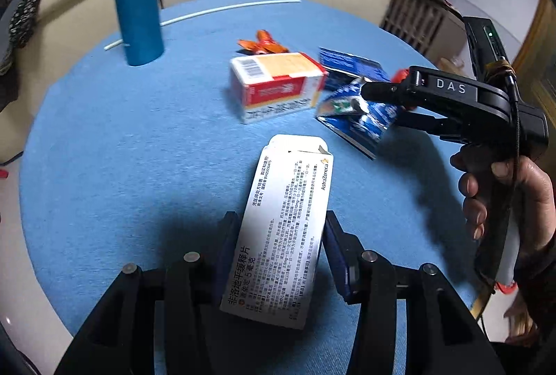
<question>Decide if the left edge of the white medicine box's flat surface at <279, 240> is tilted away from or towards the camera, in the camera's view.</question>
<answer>away</answer>
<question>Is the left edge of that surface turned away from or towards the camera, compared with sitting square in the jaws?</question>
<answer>away</answer>
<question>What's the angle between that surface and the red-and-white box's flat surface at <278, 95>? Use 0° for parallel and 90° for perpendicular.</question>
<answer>87 degrees</answer>
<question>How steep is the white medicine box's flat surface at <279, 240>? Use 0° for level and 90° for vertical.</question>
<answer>18 degrees</answer>
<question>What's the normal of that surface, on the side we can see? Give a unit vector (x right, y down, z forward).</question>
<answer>(-0.15, -0.37, -0.92)</answer>
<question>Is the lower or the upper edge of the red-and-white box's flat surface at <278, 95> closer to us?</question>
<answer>upper</answer>
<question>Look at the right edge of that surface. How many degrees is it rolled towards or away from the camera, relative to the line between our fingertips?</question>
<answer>24 degrees away</answer>
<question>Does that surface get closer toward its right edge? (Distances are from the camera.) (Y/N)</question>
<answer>N</answer>
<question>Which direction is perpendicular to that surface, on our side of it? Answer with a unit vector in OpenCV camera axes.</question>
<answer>(0.41, 0.85, -0.34)</answer>
